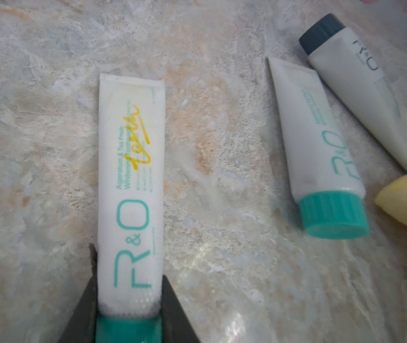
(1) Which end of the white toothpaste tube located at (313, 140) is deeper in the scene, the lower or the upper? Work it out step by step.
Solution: Ends: lower (344, 239); upper (284, 49)
Axis, upper to lower (right, down, forward): [-0.03, 0.83, -0.56]
Result: The upper end
